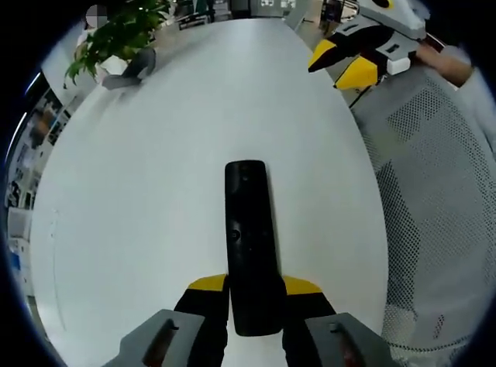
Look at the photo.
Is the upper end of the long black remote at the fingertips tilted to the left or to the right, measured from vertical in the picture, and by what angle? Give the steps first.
Ends: upper [242, 160]; lower [260, 335]
Result: 6° left
